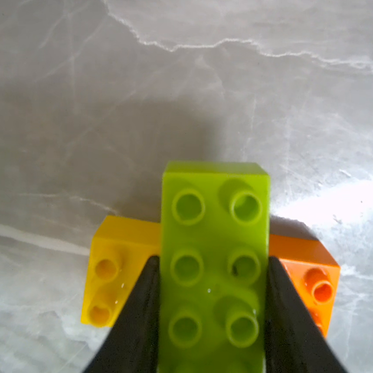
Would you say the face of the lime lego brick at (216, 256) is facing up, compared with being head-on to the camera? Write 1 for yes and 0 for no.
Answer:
0
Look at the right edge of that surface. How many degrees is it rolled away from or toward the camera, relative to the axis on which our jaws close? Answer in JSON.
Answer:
{"direction": "away", "degrees": 3}
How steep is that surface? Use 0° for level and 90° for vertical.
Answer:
8 deg
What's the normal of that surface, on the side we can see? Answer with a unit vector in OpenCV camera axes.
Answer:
[-0.03, 0.19, -0.98]
